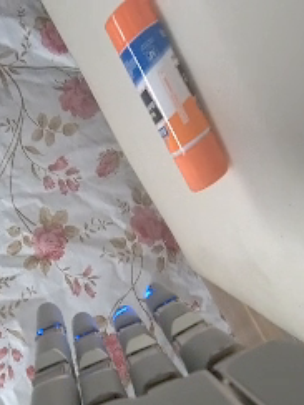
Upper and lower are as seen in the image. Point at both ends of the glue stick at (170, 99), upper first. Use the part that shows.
(123, 2) and (212, 183)
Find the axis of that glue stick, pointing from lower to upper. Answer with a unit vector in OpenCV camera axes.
(-0.52, -0.84, -0.15)
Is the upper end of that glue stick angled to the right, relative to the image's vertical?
nope
